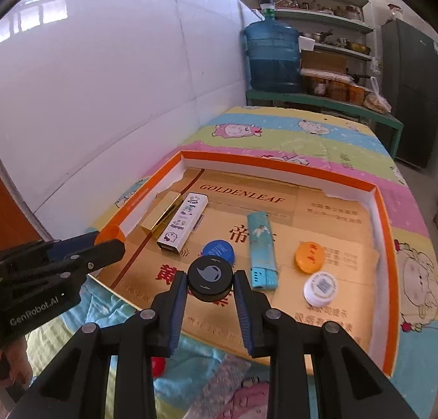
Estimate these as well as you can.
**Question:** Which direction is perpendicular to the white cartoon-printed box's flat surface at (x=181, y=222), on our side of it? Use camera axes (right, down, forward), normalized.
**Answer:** (-0.10, -0.68, -0.73)

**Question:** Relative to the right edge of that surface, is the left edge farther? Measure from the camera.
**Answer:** Yes

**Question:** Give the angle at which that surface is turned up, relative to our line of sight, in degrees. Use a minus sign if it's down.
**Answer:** 41

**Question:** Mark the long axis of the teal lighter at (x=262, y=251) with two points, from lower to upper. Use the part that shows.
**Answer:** (x=265, y=290) and (x=258, y=211)

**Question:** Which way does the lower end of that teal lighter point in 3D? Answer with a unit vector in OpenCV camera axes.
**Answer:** (-0.04, 0.73, -0.69)

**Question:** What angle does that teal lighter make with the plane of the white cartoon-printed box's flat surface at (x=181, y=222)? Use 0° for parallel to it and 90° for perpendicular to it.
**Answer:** 1 degree

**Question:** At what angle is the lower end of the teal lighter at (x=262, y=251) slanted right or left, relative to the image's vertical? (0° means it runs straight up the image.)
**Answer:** 5 degrees right

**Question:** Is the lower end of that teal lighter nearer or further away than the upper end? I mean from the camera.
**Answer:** Nearer

